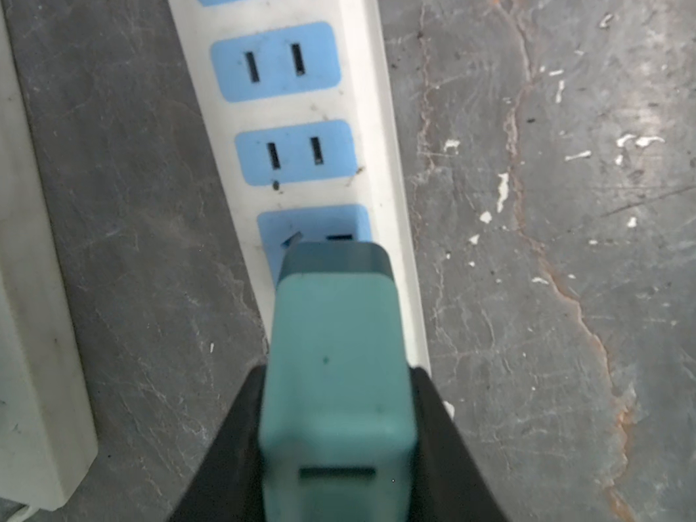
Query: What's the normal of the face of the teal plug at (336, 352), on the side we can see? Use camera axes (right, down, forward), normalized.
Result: (-0.04, -0.72, -0.70)
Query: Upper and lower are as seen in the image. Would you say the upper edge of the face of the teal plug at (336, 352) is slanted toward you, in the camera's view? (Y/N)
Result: N
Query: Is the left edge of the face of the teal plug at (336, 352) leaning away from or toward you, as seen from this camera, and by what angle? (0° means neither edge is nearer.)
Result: 4 degrees away from me
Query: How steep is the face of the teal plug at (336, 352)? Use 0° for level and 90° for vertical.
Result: 83 degrees
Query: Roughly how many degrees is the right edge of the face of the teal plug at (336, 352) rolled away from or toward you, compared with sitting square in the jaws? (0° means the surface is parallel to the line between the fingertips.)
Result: 3 degrees toward me
